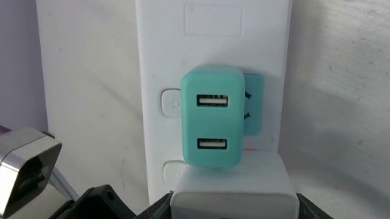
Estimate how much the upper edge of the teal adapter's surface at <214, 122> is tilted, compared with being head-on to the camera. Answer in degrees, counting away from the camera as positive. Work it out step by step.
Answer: Normal (right, down, forward): [-0.13, 0.13, -0.98]
Result: -10
